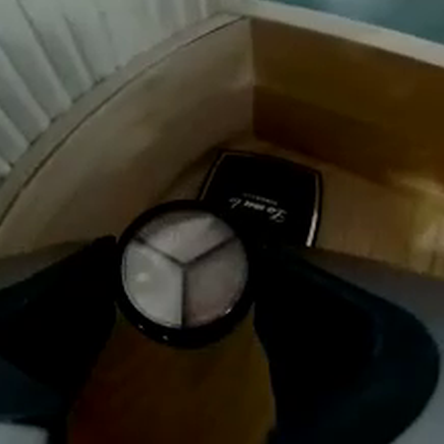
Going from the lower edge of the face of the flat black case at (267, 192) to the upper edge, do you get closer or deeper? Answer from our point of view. Deeper
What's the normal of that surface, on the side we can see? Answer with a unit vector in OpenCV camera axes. x=0.00, y=-0.27, z=-0.96
